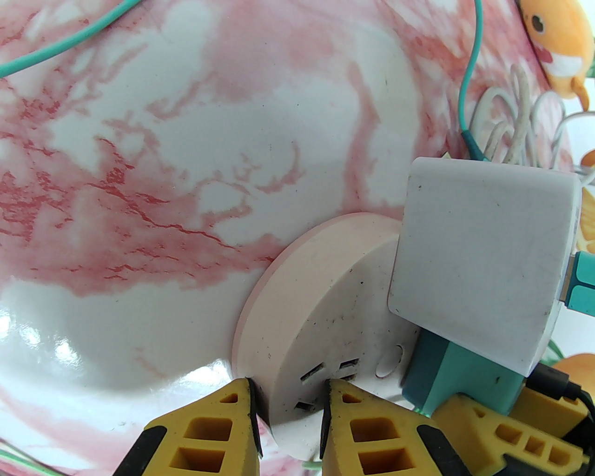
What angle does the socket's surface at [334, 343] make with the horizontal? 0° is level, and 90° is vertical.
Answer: 1 degree
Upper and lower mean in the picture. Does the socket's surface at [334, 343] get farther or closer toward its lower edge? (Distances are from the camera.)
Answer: Farther
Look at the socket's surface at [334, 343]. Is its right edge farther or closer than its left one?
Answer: Farther
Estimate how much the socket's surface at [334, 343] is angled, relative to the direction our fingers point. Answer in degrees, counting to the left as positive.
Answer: -26
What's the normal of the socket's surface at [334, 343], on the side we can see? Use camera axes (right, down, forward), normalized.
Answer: (0.50, 0.23, -0.84)
